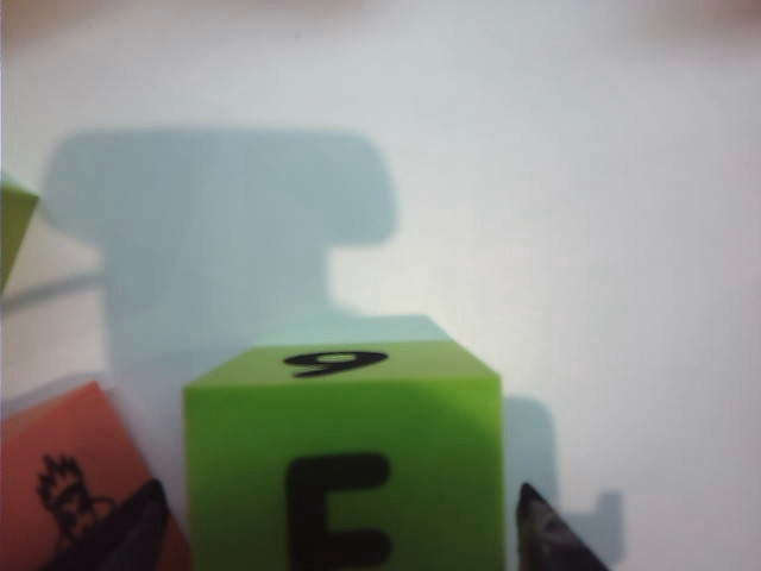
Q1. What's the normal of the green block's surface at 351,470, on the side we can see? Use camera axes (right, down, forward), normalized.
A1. [0.02, -0.01, -1.00]

